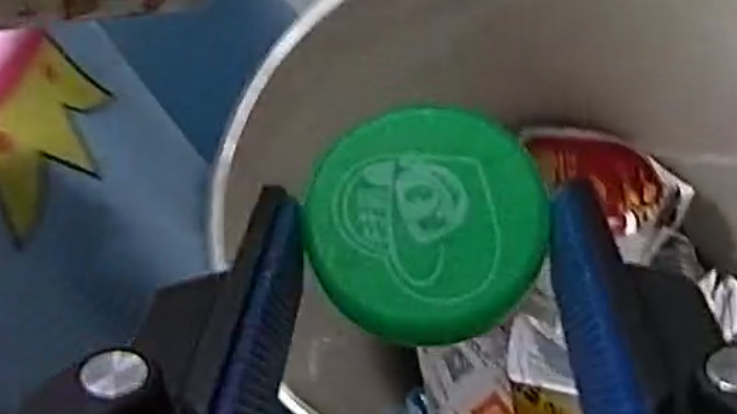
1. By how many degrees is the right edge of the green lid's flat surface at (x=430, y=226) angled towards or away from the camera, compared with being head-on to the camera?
2 deg towards the camera.
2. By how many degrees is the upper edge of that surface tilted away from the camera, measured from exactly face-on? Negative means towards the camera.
17
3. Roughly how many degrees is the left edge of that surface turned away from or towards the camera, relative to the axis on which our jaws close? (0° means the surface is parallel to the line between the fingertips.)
2 deg away from the camera.
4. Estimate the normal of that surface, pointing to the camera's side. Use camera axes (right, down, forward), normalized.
(-0.10, -0.32, -0.94)
